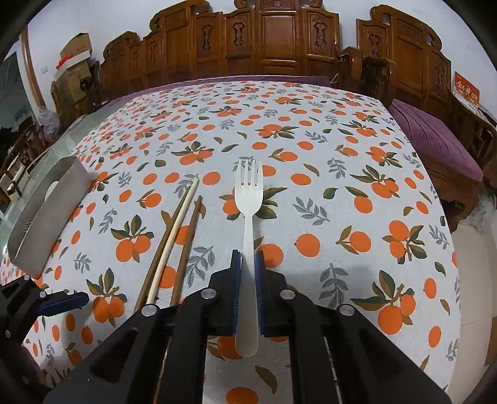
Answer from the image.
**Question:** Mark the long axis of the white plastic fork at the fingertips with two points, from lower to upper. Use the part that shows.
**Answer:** (246, 356) and (249, 159)

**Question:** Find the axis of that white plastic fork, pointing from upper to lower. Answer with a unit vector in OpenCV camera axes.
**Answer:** [-0.01, 0.77, -0.64]

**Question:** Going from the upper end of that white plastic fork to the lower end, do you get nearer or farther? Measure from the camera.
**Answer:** Nearer

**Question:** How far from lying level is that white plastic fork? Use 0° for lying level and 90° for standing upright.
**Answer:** 1°

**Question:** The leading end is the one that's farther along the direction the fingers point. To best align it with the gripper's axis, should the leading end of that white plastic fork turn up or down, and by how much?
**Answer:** Turn it 38° down

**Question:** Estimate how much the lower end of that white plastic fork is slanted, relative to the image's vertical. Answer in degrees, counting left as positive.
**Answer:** 1

